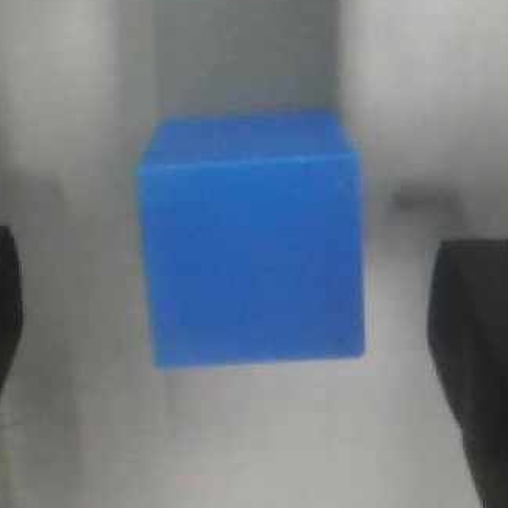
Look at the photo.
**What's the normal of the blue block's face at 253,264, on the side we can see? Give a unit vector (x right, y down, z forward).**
(0.02, 0.33, -0.94)

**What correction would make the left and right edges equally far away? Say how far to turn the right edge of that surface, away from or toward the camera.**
turn it toward the camera by 1°

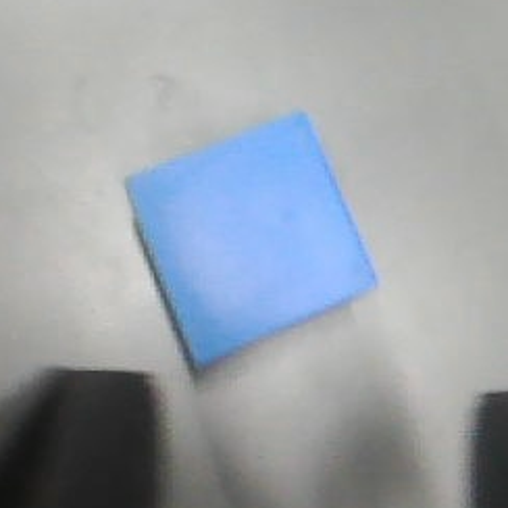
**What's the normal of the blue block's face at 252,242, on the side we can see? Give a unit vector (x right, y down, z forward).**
(0.05, -0.16, -0.99)

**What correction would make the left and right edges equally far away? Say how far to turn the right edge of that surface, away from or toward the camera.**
turn it toward the camera by 3°

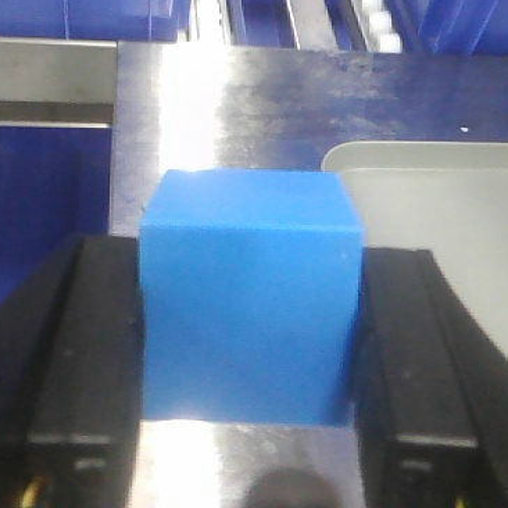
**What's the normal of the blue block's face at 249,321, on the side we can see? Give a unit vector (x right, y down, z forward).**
(0.02, 0.54, -0.84)

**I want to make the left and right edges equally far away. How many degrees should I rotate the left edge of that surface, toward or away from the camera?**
turn it away from the camera by 1°

